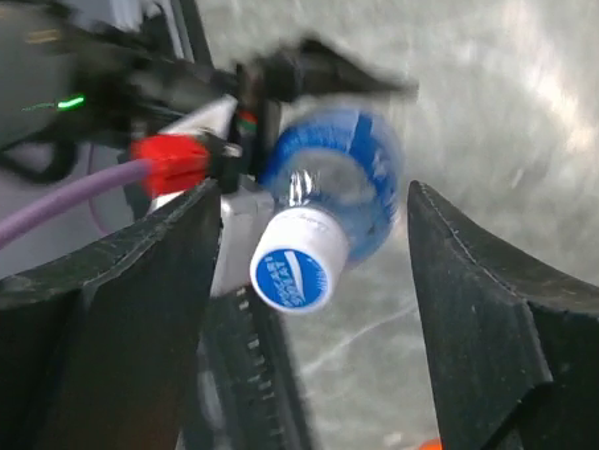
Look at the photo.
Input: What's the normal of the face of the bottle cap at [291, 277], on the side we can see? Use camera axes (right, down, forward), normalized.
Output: (-0.26, 0.44, -0.86)
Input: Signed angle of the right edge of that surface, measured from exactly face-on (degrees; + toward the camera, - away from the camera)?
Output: 18
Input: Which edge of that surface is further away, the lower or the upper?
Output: The lower edge.
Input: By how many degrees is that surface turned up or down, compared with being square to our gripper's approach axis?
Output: Up by 34°.
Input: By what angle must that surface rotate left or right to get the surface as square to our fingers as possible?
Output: Turn it right by 13°.
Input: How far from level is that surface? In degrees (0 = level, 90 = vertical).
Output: 31°.
